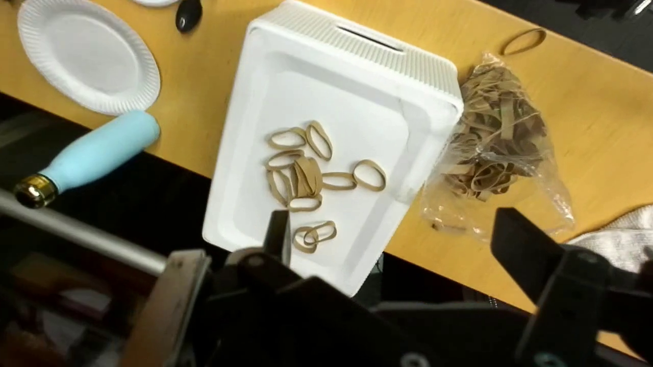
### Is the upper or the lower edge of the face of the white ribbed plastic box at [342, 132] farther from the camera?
The lower edge.

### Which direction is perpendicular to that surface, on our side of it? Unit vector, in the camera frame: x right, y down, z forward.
(-0.18, 0.48, -0.86)

